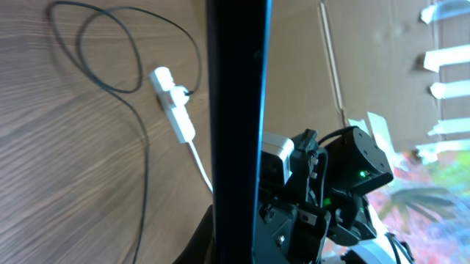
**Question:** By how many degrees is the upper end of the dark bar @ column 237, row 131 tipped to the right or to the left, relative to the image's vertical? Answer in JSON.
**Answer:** {"direction": "right", "degrees": 1}

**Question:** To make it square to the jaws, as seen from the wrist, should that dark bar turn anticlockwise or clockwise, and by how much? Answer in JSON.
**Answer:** {"turn": "none", "degrees": 0}

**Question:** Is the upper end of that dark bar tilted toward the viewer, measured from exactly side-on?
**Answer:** yep

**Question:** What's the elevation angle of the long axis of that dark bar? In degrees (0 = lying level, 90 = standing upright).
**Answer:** 20°

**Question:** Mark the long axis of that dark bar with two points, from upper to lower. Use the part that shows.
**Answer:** column 240, row 0 and column 235, row 263

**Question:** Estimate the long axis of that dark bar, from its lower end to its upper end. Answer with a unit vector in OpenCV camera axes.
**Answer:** x=0.01, y=-0.92, z=-0.40

